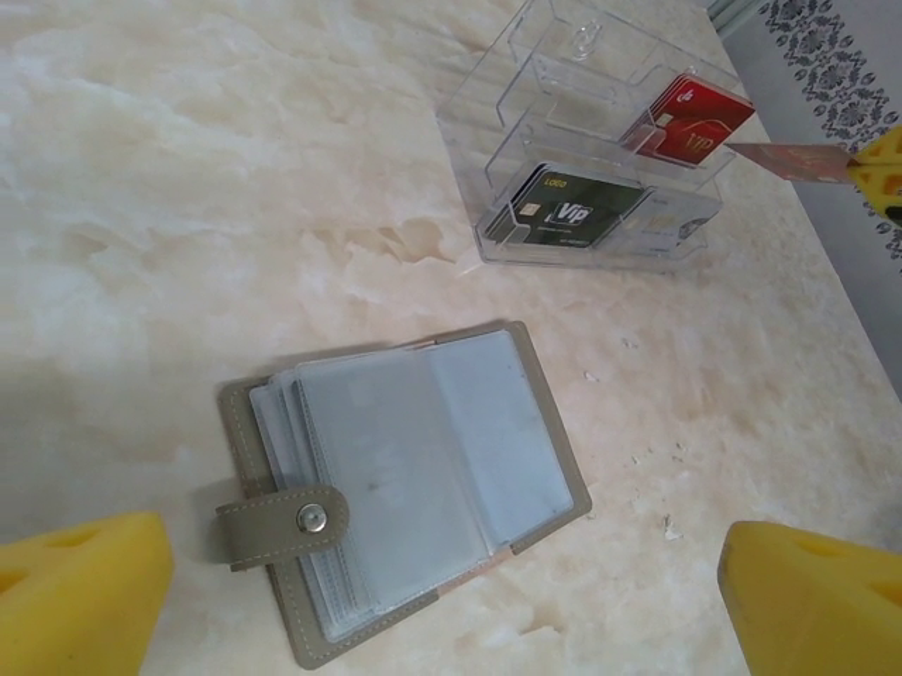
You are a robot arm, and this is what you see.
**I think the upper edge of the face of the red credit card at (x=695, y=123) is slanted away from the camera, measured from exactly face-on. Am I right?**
Nope

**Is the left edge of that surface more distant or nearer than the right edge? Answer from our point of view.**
Nearer

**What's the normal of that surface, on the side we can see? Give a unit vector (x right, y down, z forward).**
[0.38, 0.82, -0.43]

